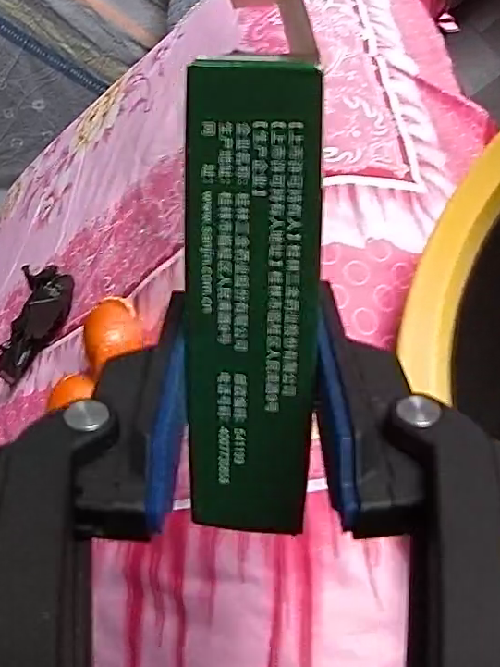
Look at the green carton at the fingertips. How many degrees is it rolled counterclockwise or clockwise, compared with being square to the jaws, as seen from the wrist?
1° clockwise
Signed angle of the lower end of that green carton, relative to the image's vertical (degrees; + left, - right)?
1
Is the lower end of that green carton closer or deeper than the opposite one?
deeper
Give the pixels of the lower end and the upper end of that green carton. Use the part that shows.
(x=246, y=534) and (x=256, y=54)
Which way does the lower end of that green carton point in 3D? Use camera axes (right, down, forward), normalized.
x=-0.02, y=0.93, z=0.37
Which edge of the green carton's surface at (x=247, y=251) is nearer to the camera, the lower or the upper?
the upper edge
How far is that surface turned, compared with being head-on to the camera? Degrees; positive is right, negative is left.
-7
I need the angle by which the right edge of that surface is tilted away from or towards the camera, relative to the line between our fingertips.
7° towards the camera
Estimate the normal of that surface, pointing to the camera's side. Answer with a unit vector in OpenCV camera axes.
x=-0.11, y=0.37, z=-0.92
